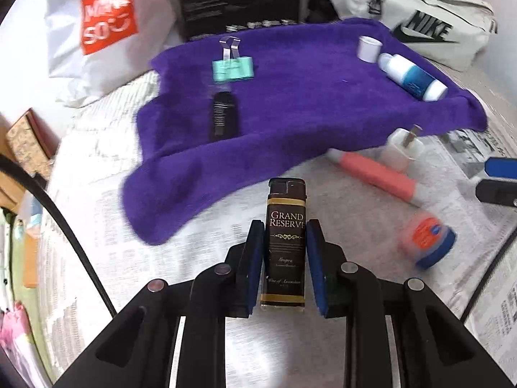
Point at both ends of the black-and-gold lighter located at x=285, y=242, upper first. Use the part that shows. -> x=287, y=177 and x=283, y=306
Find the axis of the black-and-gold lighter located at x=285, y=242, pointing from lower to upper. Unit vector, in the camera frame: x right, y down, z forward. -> [0.09, -0.90, 0.44]
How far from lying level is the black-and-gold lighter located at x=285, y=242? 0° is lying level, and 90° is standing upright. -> 3°.
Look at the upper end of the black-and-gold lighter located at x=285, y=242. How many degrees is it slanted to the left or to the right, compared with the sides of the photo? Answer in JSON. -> {"direction": "right", "degrees": 2}
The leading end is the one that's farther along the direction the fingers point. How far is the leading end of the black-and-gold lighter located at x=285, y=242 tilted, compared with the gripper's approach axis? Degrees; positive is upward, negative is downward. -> 42
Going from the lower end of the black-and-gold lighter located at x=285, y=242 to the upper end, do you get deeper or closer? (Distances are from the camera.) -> Deeper.
